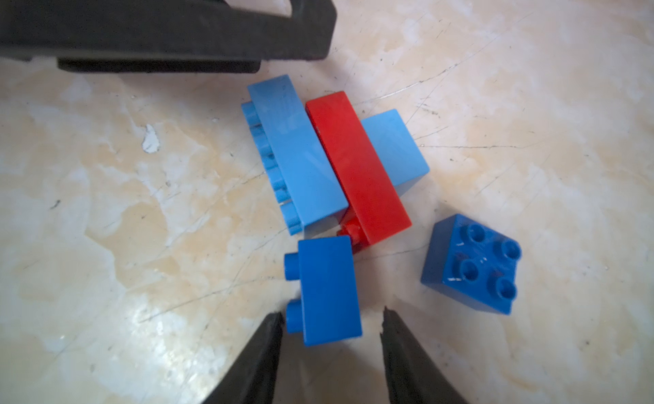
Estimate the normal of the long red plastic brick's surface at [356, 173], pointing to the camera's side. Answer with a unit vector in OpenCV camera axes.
(0.10, -0.31, -0.95)
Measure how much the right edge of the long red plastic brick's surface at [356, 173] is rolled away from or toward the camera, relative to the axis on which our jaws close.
Away by 7 degrees
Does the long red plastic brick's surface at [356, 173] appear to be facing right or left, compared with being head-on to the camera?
Right
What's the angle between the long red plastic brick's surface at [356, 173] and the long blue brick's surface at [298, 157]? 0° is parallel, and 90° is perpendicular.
1 degree
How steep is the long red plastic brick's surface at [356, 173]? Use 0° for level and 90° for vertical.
1 degree
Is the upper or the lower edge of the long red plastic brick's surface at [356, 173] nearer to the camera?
Lower
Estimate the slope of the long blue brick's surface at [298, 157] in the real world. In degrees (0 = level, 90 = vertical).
1 degree
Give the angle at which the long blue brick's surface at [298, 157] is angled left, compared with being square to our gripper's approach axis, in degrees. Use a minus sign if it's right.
-8
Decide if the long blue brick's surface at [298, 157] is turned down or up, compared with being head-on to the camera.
Up
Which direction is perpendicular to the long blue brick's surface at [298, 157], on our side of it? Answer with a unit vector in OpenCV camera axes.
(0.09, -0.31, -0.95)
